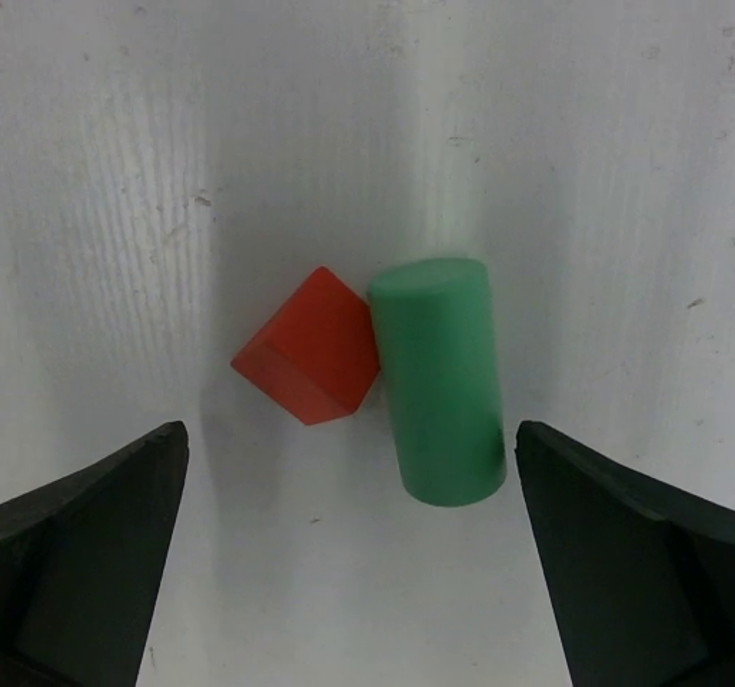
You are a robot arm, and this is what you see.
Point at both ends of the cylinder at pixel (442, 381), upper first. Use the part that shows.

(423, 260) and (461, 505)

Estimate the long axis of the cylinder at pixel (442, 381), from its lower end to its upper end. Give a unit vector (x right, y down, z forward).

x=-0.19, y=-0.94, z=-0.30

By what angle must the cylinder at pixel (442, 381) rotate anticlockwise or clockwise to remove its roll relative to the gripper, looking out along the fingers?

turn it clockwise by 13°

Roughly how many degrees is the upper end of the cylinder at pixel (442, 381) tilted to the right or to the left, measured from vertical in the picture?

left by 9°

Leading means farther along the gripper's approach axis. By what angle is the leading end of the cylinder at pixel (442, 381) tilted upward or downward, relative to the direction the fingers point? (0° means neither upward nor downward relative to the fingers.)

up by 58°

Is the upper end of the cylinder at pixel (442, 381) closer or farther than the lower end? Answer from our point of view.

closer

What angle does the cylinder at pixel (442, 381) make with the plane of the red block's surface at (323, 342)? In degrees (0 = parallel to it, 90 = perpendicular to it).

18°

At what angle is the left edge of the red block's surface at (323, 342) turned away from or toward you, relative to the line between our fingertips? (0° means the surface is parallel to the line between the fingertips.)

toward by 28°

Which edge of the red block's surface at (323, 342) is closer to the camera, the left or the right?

left

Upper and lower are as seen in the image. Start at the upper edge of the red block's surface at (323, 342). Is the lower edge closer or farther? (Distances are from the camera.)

closer

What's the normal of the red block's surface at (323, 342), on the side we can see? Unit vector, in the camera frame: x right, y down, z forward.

x=0.48, y=-0.14, z=-0.87

